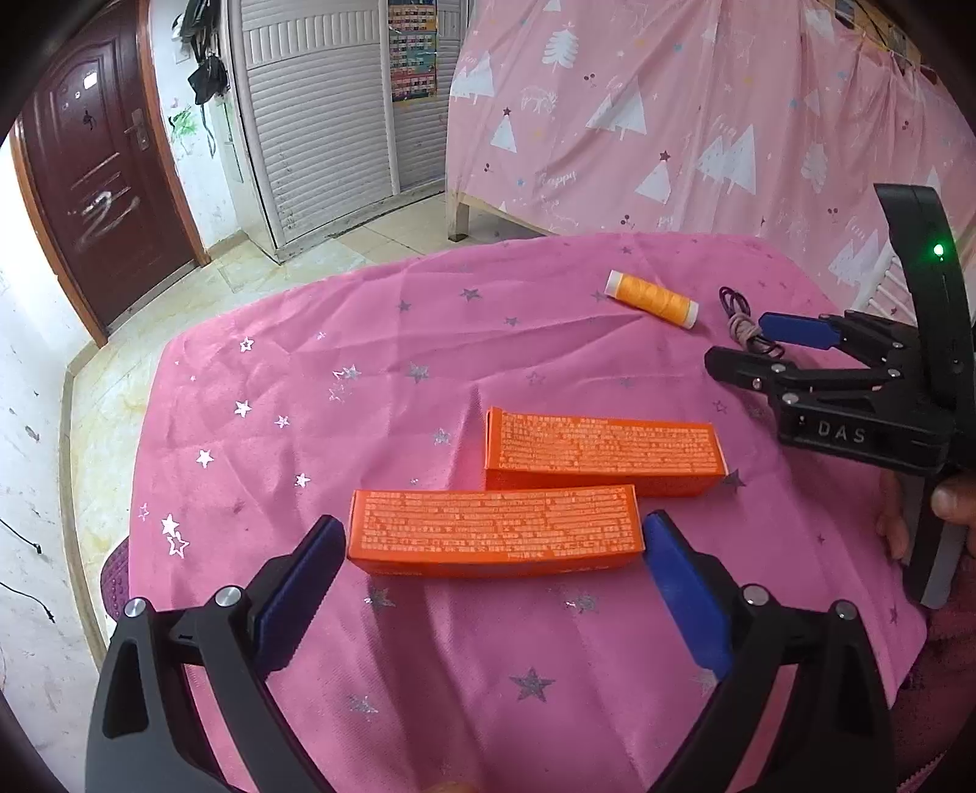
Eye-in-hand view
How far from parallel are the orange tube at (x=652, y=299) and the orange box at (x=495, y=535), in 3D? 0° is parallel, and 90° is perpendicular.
27 degrees
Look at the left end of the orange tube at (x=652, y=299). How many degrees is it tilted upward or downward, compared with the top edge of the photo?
23 degrees up
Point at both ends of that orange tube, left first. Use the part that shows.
(x=607, y=281) and (x=696, y=318)
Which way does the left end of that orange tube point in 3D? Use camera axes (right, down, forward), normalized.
[-0.90, -0.37, 0.24]
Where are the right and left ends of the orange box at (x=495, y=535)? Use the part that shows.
(x=643, y=527) and (x=347, y=530)
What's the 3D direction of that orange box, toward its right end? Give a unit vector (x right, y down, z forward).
[1.00, 0.00, 0.02]
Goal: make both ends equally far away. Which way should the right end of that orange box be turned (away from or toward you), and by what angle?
turn it 2 degrees toward me
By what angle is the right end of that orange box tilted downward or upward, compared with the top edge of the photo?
0 degrees
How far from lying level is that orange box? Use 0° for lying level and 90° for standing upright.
1 degree
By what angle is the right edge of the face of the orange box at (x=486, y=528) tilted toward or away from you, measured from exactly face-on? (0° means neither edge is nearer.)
0 degrees
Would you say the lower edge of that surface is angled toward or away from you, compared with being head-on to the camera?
toward
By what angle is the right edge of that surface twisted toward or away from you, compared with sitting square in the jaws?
0 degrees
